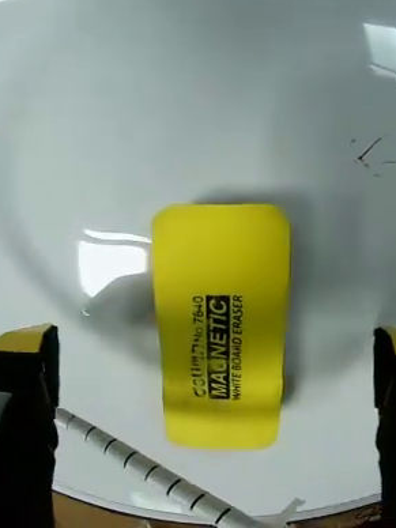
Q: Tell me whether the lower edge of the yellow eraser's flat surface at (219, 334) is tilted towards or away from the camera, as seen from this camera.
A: Away from the camera.
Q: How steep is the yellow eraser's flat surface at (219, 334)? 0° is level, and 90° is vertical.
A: 2°.
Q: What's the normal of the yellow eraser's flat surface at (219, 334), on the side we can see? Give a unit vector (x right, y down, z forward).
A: x=-0.16, y=0.14, z=-0.98
